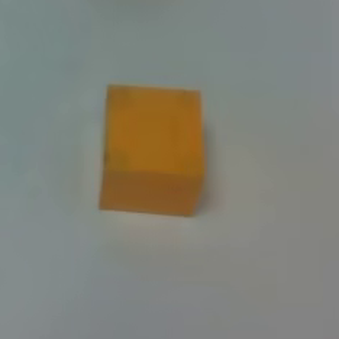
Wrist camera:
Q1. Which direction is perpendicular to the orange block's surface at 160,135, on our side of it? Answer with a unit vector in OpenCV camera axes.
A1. (0.14, -0.45, -0.88)

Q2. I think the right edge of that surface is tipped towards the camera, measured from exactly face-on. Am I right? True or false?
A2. False.

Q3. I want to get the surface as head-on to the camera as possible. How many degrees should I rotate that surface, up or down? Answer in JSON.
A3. {"turn": "down", "degrees": 29}

